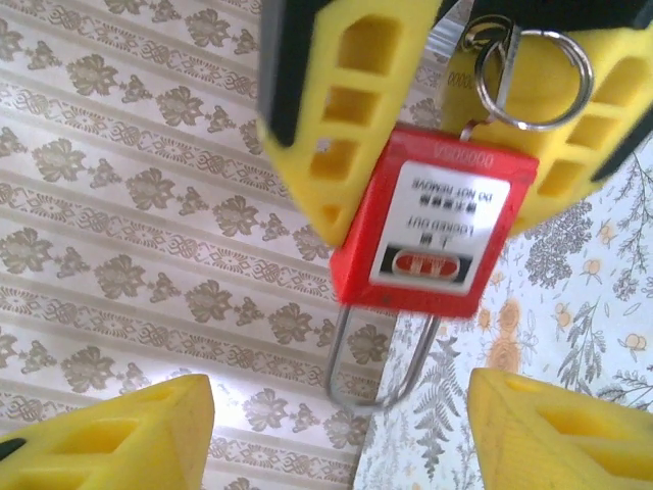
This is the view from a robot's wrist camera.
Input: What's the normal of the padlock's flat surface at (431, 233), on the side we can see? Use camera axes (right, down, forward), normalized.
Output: [0.10, 0.43, -0.90]
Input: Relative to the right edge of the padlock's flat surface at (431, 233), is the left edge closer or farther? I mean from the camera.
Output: closer
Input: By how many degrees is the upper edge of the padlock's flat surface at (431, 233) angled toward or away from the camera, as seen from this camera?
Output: toward by 25°
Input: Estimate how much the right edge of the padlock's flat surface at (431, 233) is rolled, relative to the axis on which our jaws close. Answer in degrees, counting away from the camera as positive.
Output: 6
